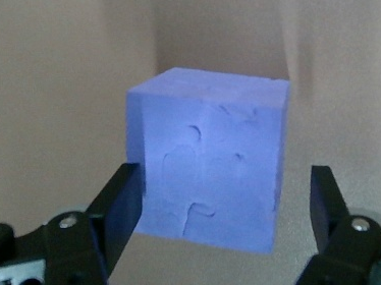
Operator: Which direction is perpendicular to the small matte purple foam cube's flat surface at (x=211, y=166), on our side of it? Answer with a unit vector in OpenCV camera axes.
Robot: [-0.29, 0.34, -0.89]
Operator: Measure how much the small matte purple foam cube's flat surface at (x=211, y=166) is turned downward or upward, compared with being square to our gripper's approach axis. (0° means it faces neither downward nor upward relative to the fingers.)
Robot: 1° down.
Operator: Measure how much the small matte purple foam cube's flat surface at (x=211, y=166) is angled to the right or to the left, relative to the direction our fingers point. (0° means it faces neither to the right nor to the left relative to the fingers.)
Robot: 9° left.
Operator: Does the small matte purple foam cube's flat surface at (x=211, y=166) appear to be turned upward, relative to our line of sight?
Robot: No.
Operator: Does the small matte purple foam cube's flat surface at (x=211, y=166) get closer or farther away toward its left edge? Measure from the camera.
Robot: Farther away.
